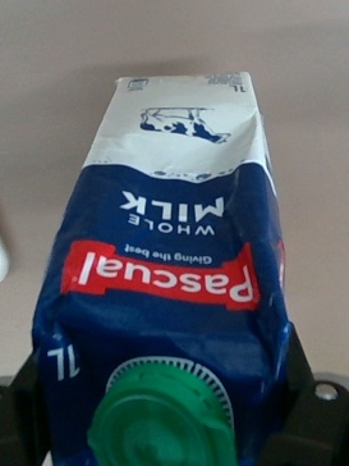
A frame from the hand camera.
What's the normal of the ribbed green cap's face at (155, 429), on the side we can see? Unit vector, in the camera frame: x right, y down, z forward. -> [-0.19, 0.30, -0.94]
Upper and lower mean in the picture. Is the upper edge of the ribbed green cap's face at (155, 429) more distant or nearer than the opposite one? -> Nearer
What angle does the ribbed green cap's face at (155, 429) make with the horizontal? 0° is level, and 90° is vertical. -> 18°
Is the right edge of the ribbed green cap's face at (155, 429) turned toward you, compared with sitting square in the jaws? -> Yes
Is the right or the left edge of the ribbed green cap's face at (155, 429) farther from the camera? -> Left
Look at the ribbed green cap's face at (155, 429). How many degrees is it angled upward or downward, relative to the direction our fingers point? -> 2° down
